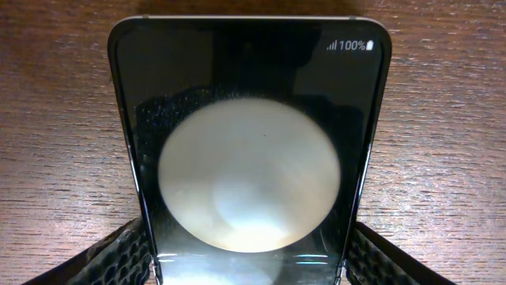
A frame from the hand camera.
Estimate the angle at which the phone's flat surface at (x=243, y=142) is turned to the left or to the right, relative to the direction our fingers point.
1 degree right.
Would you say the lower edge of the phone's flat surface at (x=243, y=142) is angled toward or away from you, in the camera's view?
Away.
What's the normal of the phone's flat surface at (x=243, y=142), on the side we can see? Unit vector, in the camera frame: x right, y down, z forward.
(0.01, 0.37, -0.93)
